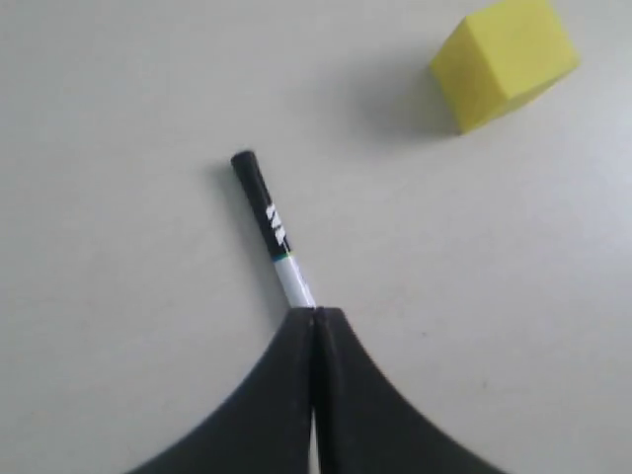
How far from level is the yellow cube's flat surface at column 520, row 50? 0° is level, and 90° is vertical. 6 deg
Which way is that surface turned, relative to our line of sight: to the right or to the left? to the right
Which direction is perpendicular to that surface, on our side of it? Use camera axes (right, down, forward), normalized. [0.08, -0.05, -1.00]
